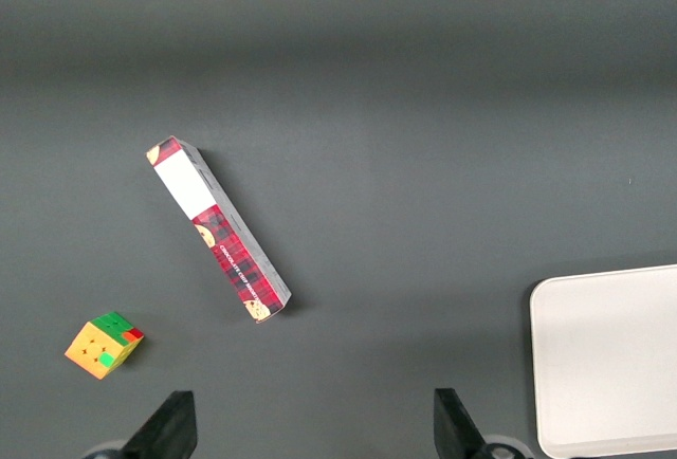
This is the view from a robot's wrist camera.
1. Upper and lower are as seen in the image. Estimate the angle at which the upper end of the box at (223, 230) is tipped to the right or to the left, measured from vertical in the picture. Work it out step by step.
Ends: upper (164, 141); lower (276, 312)
Result: To the left by 33°.
